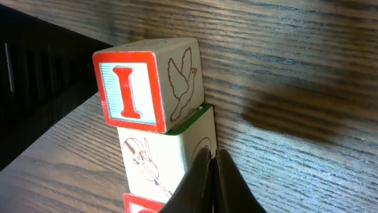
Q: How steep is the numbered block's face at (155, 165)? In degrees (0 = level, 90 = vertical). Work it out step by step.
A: Normal (right, down, forward): x=-0.47, y=0.36, z=-0.80
Up: x=-0.49, y=0.37, z=-0.79
Result: 2 degrees.
